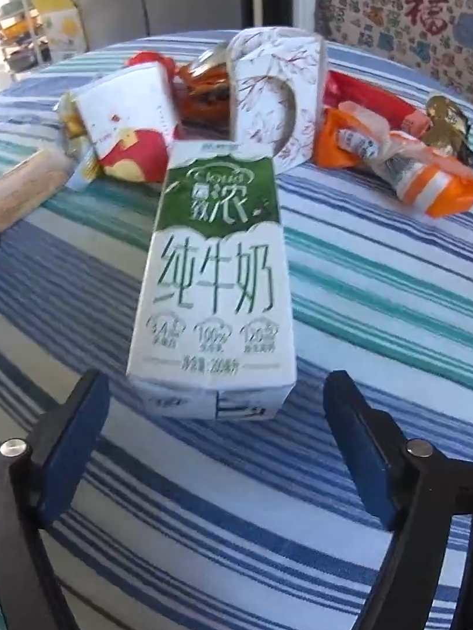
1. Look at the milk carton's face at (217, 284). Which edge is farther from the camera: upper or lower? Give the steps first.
Normal (right, down, forward): [0.04, -0.48, -0.88]
Result: Upper
